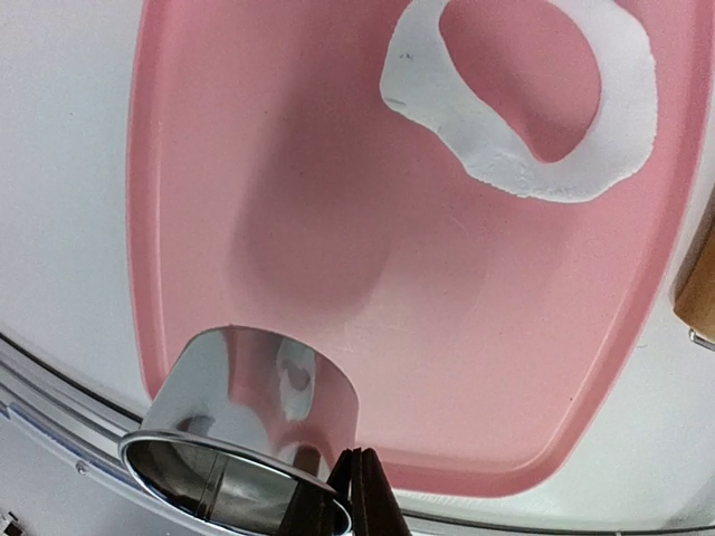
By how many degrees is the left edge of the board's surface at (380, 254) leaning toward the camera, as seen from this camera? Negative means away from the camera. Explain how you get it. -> Normal (right, down, forward): x=-0.10, y=0.35, z=-0.93
Result: -3
